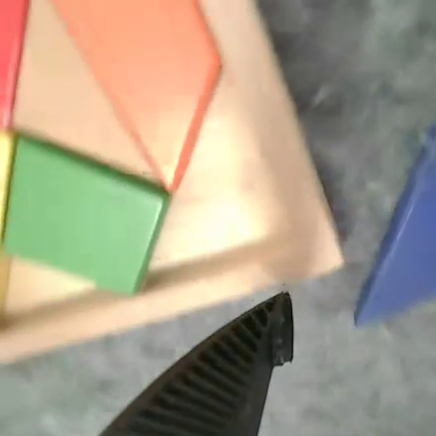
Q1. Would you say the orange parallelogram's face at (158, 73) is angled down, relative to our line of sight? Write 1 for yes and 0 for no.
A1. 1

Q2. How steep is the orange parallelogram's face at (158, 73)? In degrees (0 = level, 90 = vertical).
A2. 3 degrees

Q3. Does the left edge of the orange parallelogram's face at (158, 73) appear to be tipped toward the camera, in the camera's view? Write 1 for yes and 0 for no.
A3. 0

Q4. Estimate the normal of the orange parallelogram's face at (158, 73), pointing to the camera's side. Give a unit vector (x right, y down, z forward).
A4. (-0.12, 0.56, -0.82)

